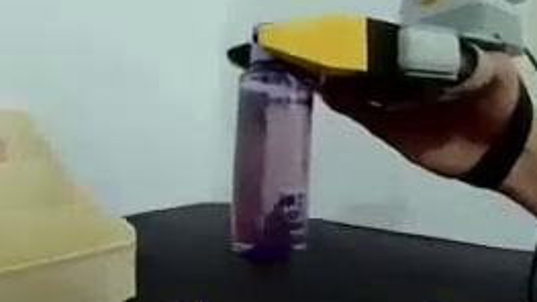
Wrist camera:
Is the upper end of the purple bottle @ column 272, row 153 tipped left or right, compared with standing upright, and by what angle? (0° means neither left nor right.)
left by 1 degree

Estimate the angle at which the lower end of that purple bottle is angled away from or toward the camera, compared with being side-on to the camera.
0 degrees

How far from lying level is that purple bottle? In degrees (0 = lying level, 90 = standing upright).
85 degrees

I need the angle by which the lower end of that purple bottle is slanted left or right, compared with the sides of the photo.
left by 3 degrees

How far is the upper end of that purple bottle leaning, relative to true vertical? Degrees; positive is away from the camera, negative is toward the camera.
5

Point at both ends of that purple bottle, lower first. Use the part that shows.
column 267, row 258 and column 279, row 47

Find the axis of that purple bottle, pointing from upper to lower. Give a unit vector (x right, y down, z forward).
x=-0.06, y=1.00, z=0.00

